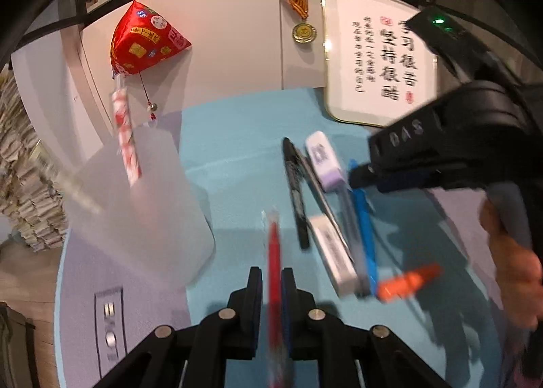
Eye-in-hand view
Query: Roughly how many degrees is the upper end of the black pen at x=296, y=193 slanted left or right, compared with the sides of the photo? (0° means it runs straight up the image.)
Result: 10 deg left
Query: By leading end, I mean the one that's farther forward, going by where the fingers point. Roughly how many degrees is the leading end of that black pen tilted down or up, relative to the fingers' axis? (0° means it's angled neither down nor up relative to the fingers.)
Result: 43 deg up
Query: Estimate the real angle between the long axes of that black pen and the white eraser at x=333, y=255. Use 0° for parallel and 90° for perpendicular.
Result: 12 deg
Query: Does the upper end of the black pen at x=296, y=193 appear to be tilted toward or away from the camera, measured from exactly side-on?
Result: Away from the camera
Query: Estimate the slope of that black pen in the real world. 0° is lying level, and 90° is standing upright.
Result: 3 deg
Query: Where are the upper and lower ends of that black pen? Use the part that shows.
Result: x=285, y=137 and x=305, y=249
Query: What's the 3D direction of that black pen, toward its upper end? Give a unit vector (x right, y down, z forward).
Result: x=-0.06, y=-0.78, z=0.63
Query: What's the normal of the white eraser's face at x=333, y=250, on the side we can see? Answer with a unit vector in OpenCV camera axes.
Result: x=-0.09, y=-0.67, z=-0.73
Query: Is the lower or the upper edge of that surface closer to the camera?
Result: The lower edge
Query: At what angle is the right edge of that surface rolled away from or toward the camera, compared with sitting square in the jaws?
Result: 5 deg toward the camera
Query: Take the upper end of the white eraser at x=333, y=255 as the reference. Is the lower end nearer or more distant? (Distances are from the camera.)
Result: Nearer
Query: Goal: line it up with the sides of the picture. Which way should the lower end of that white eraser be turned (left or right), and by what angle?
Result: Turn it 23 deg left
